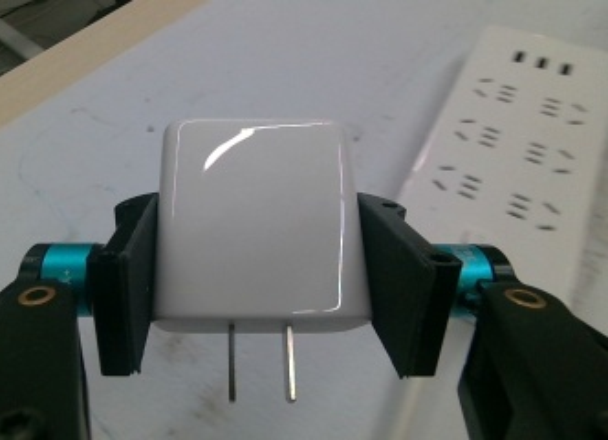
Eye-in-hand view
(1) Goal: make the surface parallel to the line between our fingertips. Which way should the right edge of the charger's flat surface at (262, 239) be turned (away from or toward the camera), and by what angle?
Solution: turn it 2° away from the camera
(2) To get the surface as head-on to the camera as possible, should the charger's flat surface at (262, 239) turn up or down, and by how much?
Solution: turn it 18° down
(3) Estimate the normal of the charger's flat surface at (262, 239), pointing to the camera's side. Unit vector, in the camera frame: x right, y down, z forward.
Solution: x=0.16, y=-0.35, z=-0.92
